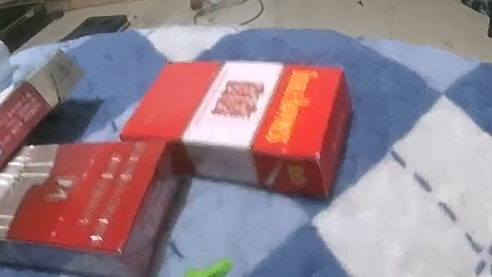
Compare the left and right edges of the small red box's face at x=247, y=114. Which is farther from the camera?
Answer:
Left
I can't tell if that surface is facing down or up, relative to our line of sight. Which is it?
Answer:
Up
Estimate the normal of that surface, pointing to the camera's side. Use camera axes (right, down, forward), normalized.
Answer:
x=-0.18, y=-0.67, z=-0.72
